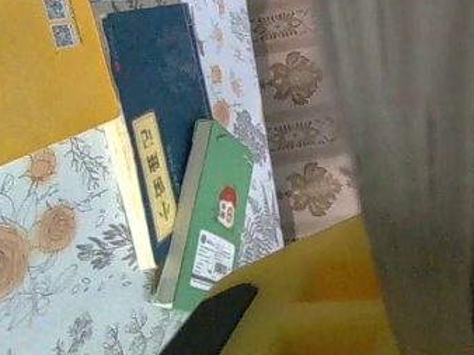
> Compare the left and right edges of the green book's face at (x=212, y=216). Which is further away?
Right
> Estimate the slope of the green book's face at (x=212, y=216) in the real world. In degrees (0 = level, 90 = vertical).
3°
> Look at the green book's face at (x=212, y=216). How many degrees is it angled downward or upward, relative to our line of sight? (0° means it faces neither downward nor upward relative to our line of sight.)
Up by 3°
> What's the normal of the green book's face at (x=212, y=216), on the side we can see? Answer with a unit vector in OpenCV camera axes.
(0.88, -0.05, -0.46)
